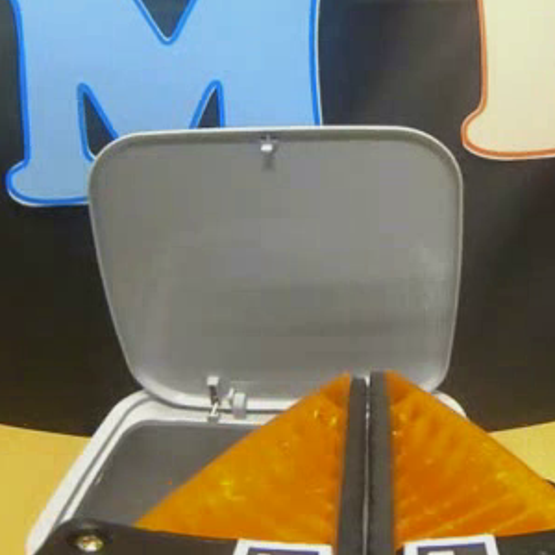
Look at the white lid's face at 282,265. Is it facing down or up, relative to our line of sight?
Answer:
down
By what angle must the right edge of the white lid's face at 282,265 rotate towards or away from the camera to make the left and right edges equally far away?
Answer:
turn it away from the camera by 3°
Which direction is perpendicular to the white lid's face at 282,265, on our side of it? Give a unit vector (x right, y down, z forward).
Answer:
[-0.05, 0.51, -0.86]
